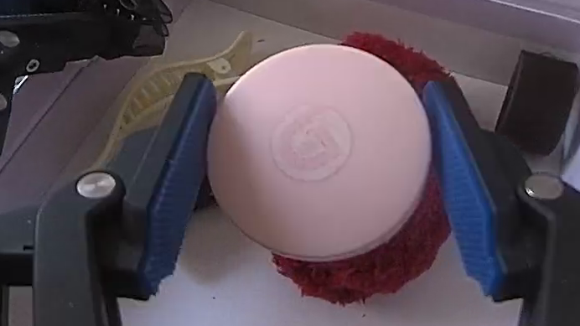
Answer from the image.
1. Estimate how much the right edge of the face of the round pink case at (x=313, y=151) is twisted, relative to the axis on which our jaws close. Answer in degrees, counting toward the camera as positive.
9
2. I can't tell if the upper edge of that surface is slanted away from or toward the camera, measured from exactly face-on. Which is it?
Away from the camera
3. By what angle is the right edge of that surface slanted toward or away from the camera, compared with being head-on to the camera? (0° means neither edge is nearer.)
Toward the camera by 9 degrees
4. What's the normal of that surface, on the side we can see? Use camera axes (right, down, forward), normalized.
(-0.20, -0.22, -0.96)
